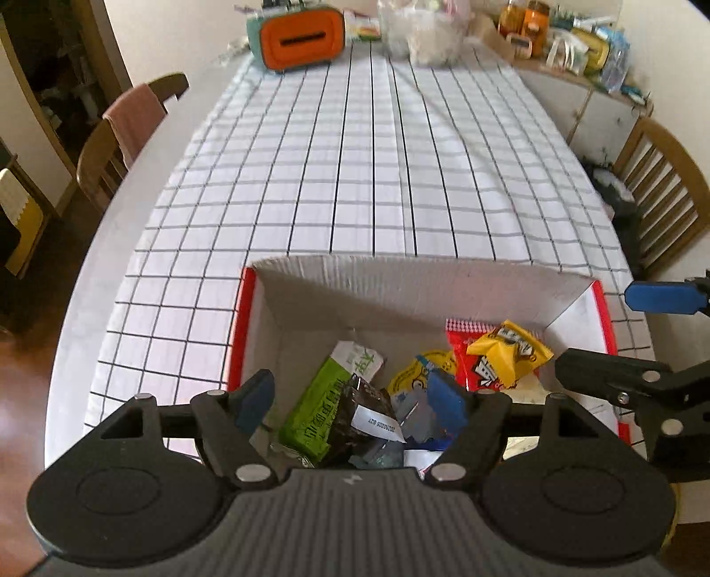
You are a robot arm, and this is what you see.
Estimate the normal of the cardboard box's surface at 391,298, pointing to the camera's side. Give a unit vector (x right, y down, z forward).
x=-0.02, y=0.82, z=-0.57
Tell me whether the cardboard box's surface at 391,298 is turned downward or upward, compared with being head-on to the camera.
Downward.
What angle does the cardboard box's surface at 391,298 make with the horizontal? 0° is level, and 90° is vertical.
85 deg.
